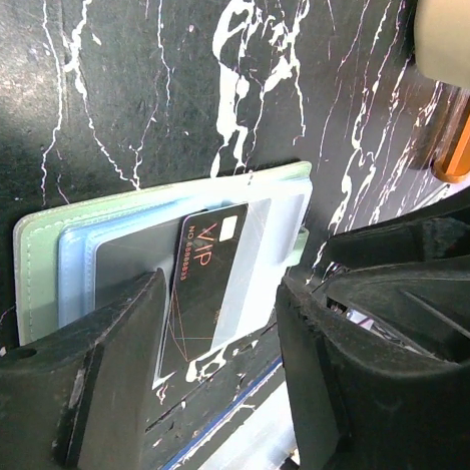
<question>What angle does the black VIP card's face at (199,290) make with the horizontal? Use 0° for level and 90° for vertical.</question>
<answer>4 deg</answer>
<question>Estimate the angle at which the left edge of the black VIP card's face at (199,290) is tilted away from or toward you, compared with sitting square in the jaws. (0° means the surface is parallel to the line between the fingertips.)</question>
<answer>45 deg toward</answer>
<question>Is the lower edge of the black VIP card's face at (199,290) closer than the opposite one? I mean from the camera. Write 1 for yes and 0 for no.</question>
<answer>0</answer>
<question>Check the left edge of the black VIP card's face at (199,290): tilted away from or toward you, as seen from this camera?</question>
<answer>toward</answer>
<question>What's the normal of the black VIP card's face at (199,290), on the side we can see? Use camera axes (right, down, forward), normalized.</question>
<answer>x=0.71, y=0.45, z=-0.53</answer>
